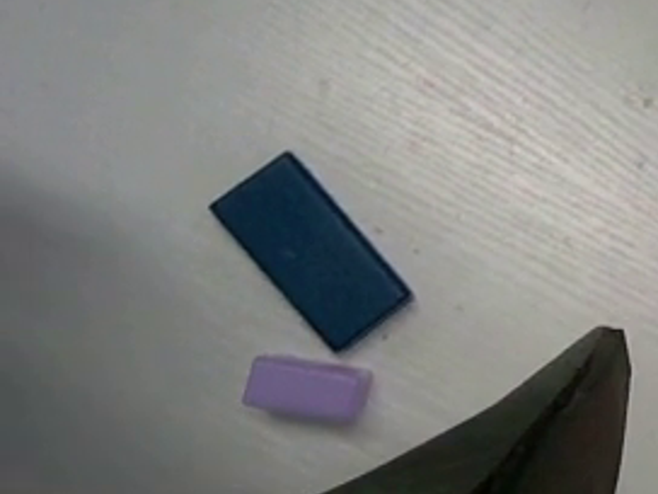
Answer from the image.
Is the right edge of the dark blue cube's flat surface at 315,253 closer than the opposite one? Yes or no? yes
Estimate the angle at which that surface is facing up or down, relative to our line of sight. 6° up
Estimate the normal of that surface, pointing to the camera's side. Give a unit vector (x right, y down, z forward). [-0.18, -0.11, -0.98]
